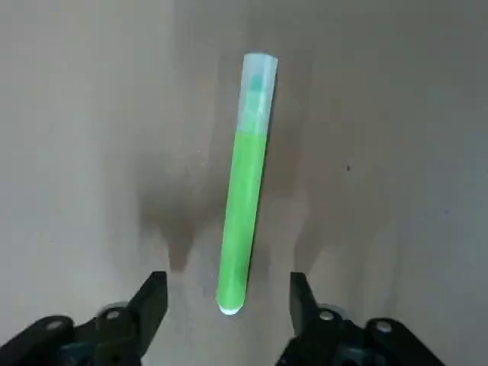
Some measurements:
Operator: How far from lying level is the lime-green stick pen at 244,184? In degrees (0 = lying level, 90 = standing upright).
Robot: 1°
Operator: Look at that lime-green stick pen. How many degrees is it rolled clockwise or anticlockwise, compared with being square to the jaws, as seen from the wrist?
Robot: 7° clockwise
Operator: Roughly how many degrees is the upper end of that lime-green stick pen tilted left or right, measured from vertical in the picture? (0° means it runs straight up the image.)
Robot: 7° right
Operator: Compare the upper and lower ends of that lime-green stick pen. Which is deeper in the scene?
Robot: The lower end
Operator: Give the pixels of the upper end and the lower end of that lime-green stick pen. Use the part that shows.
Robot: 261,53 and 228,314
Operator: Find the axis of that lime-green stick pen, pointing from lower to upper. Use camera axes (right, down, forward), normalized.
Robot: (0.12, -0.97, -0.22)
